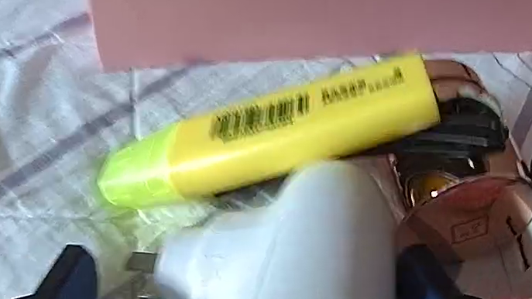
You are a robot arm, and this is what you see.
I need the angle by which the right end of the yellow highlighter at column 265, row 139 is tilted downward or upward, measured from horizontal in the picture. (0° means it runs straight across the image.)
17° up.

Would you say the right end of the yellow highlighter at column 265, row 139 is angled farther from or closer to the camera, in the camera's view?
Closer.

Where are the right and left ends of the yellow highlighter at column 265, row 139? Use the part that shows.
column 433, row 86 and column 97, row 189

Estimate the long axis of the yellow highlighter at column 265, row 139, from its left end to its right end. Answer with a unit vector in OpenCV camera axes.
(0.90, -0.27, -0.33)

